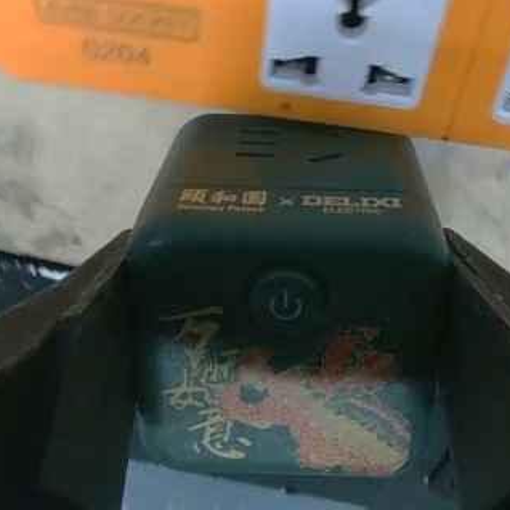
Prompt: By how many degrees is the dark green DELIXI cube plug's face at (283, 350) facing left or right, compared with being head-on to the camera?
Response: 0 degrees.

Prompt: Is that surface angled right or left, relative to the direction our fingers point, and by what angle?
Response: Right by 1 degree.

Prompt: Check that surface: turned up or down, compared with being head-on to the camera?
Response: Down.

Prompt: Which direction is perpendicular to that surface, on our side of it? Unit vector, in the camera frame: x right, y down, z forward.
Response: [-0.04, 0.44, -0.90]

